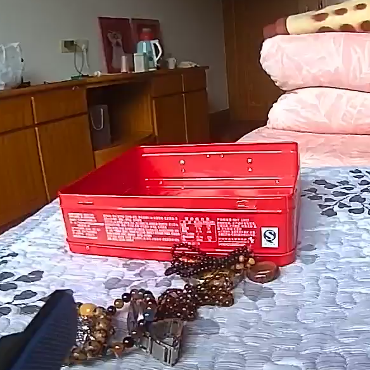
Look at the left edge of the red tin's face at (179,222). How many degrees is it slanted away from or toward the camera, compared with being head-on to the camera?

away by 19°

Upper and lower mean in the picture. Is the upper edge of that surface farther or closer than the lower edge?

closer

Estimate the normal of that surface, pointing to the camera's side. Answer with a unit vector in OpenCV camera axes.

[-0.29, 0.29, -0.91]

